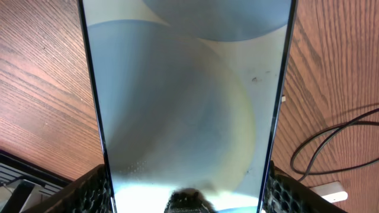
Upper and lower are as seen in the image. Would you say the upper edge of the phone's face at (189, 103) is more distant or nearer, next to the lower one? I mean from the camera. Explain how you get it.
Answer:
Normal (right, down, forward): (-0.04, 0.40, -0.92)
Result: nearer
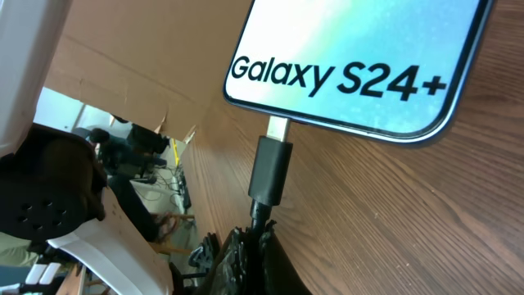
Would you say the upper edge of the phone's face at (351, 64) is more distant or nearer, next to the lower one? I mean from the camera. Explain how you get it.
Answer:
Normal (right, down, forward): (-0.57, -0.25, -0.78)
Result: more distant
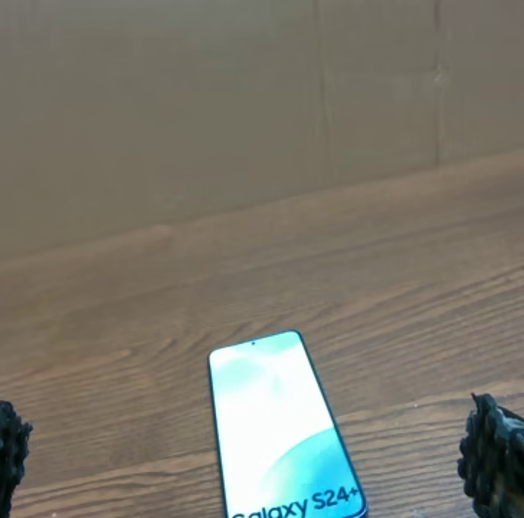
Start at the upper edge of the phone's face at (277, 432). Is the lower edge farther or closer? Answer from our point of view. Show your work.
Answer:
Normal (right, down, forward): (-0.20, -0.85, -0.50)
Result: closer
